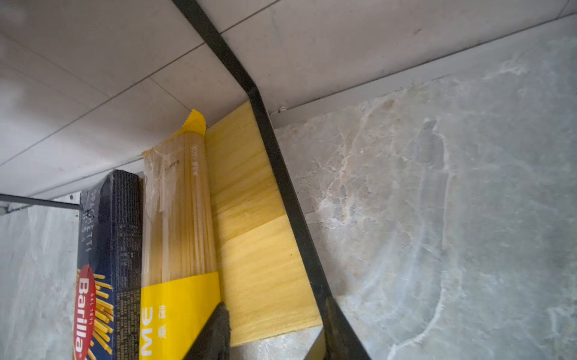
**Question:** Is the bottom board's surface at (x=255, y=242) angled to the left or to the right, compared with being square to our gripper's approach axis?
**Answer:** to the left

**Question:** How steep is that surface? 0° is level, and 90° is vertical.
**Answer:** 2°

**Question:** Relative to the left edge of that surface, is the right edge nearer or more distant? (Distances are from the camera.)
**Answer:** nearer

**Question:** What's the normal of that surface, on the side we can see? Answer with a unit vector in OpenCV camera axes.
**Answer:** (-0.36, -0.26, -0.90)

